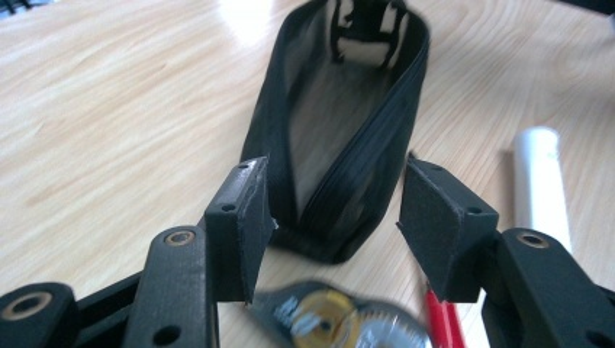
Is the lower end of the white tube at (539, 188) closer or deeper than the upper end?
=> closer
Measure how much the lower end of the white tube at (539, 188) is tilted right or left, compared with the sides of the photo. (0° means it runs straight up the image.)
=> 7 deg right
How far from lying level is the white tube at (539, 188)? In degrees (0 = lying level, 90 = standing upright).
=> 3 deg
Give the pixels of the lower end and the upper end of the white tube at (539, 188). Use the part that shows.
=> (547, 250) and (532, 128)
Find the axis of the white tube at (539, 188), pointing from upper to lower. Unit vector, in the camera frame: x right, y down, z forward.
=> (-0.30, 0.79, -0.53)
